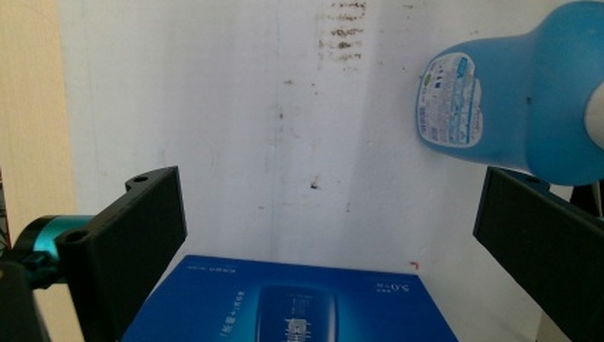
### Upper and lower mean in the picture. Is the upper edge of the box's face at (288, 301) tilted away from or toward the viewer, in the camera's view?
away

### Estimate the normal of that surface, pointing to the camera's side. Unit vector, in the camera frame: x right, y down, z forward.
[0.08, -0.98, -0.18]

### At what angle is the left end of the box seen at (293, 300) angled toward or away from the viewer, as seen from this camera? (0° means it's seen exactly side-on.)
toward by 5°

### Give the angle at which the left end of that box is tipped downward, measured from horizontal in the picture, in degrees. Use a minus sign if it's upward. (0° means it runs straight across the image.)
-2

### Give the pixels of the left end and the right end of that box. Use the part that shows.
(133, 293) and (451, 305)

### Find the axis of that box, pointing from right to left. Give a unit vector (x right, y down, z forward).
[-0.99, -0.07, -0.08]

